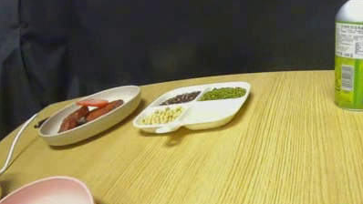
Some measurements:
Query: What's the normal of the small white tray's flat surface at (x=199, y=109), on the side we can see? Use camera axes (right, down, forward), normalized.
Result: x=-0.22, y=-0.92, z=-0.32
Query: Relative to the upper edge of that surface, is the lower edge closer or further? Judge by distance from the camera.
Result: closer
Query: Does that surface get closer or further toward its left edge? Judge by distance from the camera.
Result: further
